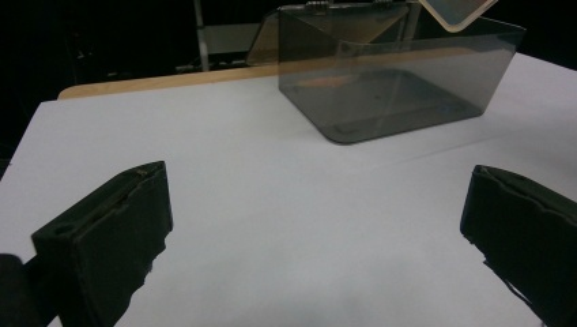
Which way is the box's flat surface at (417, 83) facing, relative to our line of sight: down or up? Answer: Down
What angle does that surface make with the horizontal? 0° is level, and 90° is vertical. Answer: 90 degrees
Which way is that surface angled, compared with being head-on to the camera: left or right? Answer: Right
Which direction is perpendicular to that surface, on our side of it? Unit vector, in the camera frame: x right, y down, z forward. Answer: [0.38, 0.58, -0.72]
